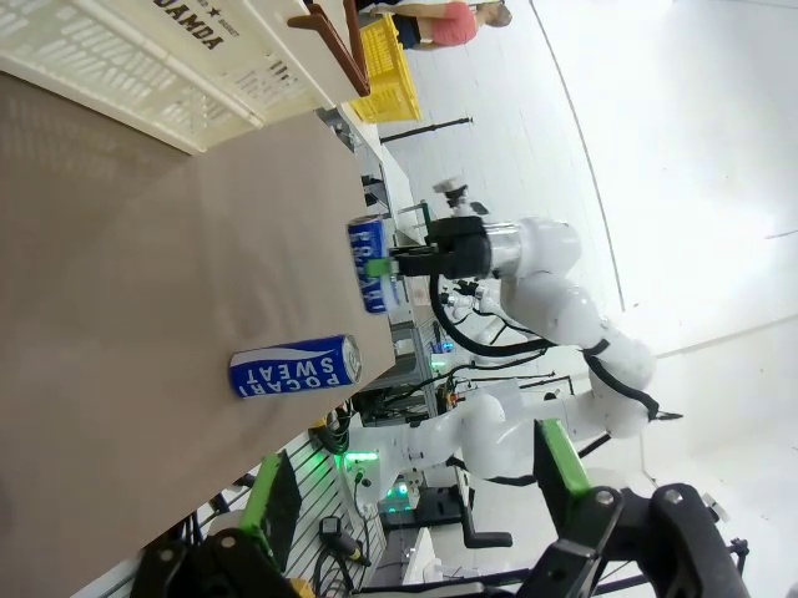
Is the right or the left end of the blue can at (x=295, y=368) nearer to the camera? Right
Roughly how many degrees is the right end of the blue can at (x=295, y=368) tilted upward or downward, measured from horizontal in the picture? 6 degrees up
